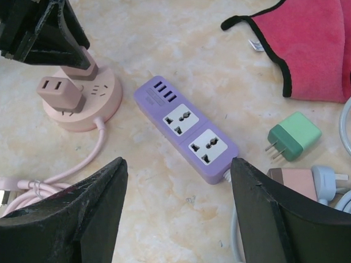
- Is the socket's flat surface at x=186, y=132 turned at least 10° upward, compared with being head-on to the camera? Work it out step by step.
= Normal (right, down, forward): (-0.19, -0.43, -0.88)
Result: Yep
